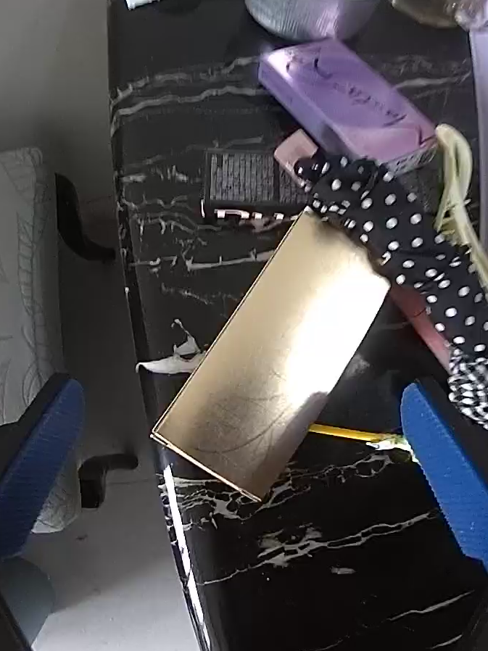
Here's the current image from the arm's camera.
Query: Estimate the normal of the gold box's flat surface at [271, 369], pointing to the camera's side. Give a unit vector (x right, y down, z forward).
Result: [0.10, -0.14, -0.98]
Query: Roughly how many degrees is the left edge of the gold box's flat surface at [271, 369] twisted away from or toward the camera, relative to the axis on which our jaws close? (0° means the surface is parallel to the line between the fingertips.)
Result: Toward the camera by 4 degrees
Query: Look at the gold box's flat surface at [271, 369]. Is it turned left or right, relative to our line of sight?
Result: Right
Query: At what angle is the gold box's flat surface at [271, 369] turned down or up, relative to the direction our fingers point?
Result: Up by 33 degrees
